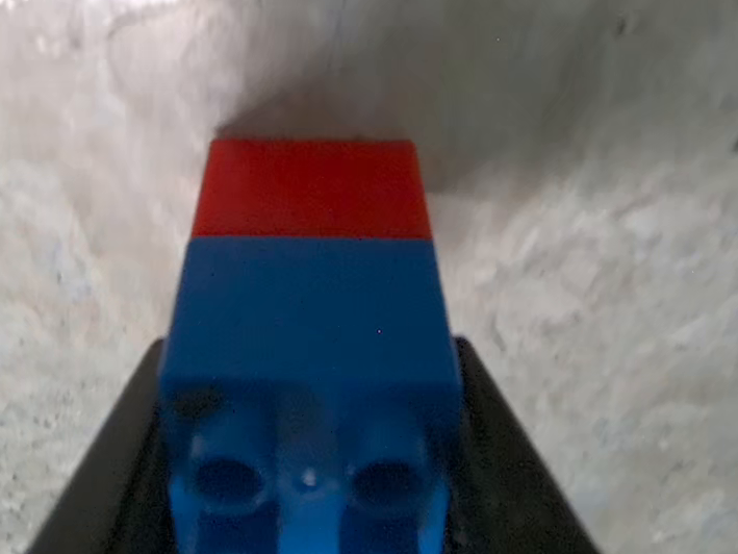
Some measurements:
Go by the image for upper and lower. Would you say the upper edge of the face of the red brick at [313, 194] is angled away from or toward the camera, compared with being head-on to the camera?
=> Away from the camera
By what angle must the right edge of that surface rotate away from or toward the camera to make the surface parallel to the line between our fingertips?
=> Turn it 1° toward the camera
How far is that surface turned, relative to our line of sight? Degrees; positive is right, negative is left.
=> 3
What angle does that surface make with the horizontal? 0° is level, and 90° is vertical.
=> 81°
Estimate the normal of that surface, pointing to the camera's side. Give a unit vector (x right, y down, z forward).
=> x=0.07, y=-0.76, z=-0.65
